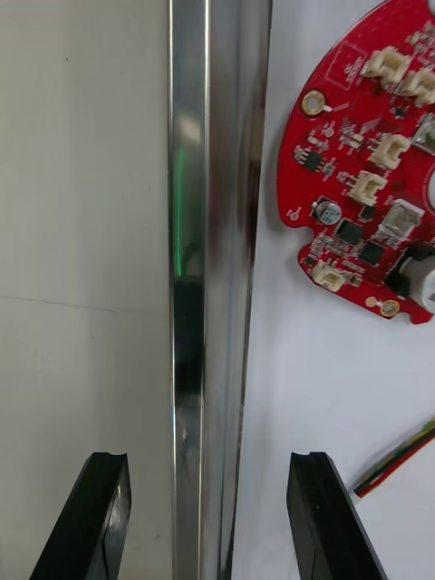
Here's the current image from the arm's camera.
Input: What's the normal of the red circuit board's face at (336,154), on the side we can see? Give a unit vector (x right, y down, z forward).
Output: (-0.05, 0.38, -0.92)
